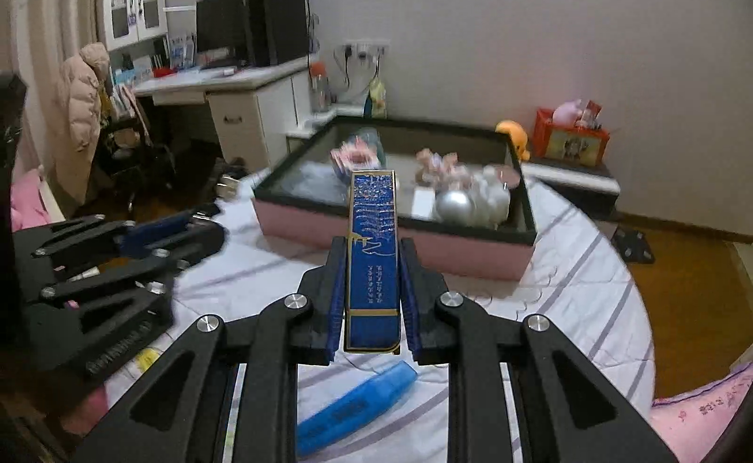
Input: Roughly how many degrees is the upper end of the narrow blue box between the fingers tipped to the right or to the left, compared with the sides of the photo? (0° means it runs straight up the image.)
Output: 0°
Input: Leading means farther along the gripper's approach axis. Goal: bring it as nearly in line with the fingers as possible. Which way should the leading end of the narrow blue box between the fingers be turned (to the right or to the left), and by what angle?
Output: 0°
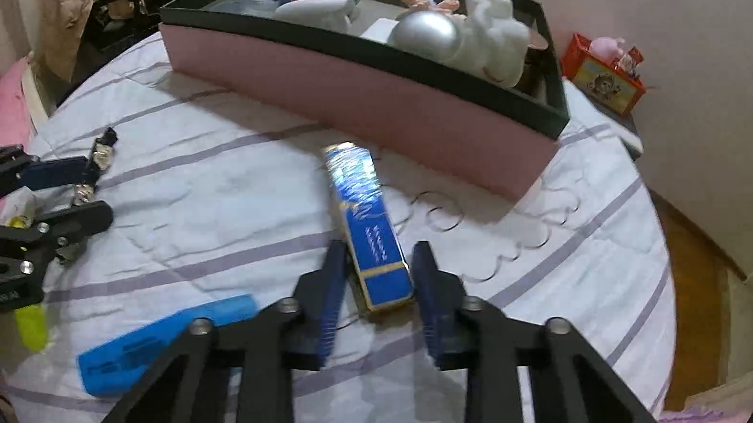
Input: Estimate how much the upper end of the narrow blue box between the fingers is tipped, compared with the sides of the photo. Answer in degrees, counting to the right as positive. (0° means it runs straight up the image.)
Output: -16
